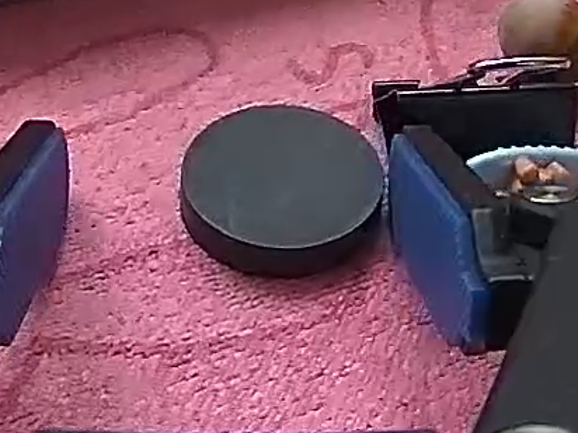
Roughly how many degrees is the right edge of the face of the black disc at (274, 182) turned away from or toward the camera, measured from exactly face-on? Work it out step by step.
Normal (right, down, forward): (0.02, -0.67, -0.74)
Result: Away by 1°.
